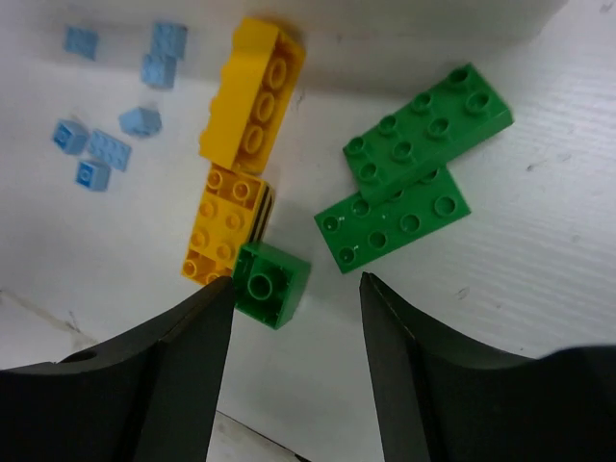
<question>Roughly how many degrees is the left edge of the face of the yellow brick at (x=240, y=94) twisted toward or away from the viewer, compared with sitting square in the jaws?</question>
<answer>Away from the viewer by 21 degrees.</answer>
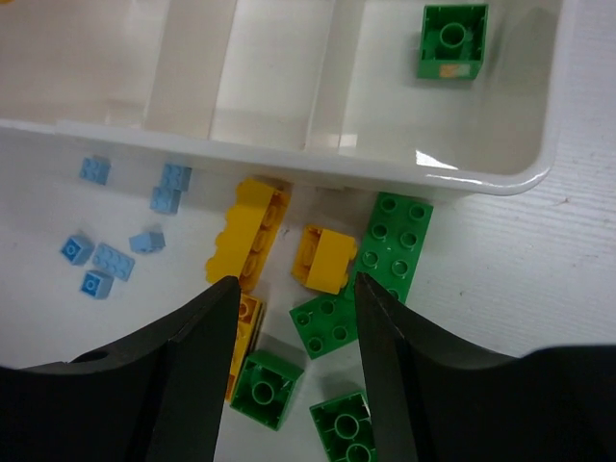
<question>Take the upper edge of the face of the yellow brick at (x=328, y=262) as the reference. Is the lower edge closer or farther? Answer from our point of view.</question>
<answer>Farther.</answer>
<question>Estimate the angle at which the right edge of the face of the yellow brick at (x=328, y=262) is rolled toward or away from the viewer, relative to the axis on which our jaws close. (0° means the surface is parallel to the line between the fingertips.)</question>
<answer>Away from the viewer by 13 degrees.</answer>
